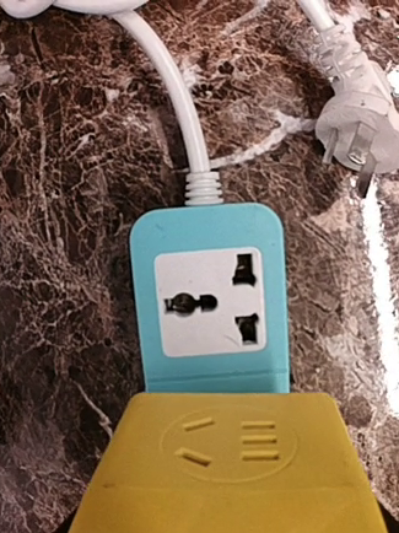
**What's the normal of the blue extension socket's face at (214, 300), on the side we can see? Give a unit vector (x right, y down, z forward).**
x=-0.02, y=0.10, z=-0.99

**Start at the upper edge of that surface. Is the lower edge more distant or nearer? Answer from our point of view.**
more distant

